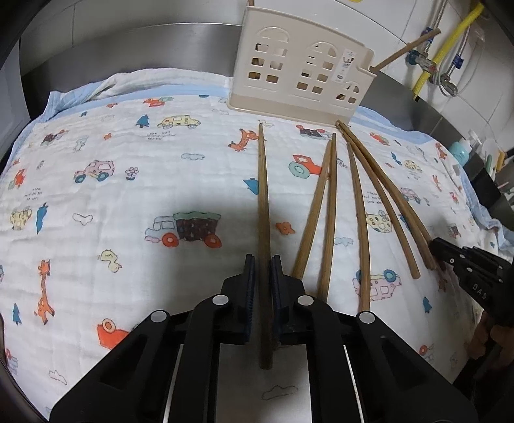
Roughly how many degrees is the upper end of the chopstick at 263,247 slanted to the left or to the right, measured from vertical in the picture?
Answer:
1 deg to the left
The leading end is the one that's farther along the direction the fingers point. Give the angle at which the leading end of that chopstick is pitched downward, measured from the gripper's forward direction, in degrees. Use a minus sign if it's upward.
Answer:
-40
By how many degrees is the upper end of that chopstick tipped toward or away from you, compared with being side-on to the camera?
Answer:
37 deg away from me
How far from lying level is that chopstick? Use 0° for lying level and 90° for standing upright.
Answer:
1 deg
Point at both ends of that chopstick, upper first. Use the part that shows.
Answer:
261,123 and 266,369
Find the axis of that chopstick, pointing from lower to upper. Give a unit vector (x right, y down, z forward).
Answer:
(0.00, -0.82, 0.57)
